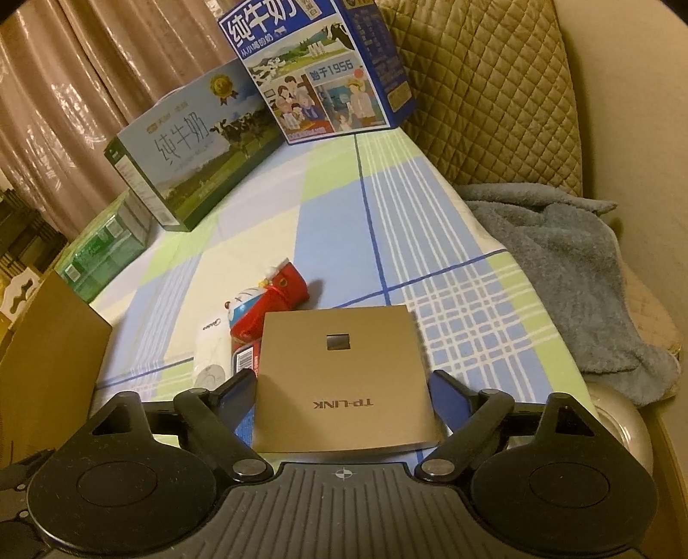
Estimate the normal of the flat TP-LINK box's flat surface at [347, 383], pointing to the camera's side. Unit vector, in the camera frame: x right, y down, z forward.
(-0.01, -0.71, -0.71)
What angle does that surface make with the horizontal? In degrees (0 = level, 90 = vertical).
22 degrees
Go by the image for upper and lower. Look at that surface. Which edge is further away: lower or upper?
upper
